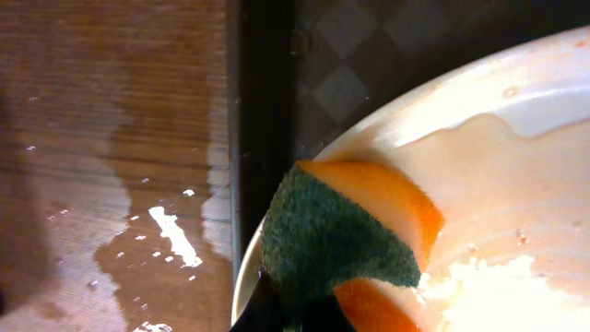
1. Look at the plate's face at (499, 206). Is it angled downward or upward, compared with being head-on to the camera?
down
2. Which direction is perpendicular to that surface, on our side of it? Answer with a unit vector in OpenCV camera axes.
x=-0.21, y=0.33, z=-0.92
